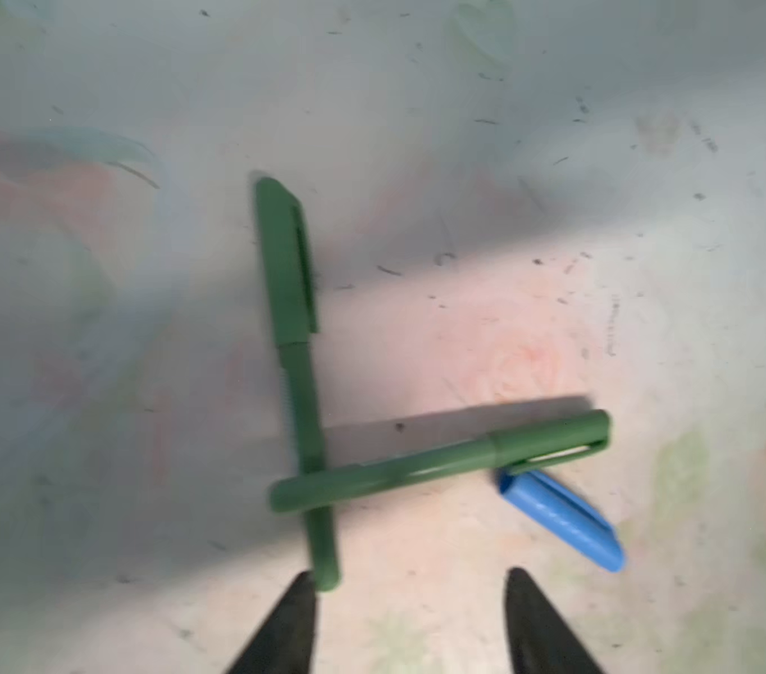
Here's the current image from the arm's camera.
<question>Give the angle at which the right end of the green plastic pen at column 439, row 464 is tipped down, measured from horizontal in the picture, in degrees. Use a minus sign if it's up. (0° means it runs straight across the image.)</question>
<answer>-11</answer>
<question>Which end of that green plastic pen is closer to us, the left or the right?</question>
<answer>Left.</answer>
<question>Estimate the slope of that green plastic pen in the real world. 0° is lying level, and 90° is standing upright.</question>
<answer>1 deg.</answer>
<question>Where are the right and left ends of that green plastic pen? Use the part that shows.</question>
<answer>column 613, row 430 and column 269, row 498</answer>
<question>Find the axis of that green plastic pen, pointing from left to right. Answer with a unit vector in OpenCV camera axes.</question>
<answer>[0.98, -0.10, 0.17]</answer>
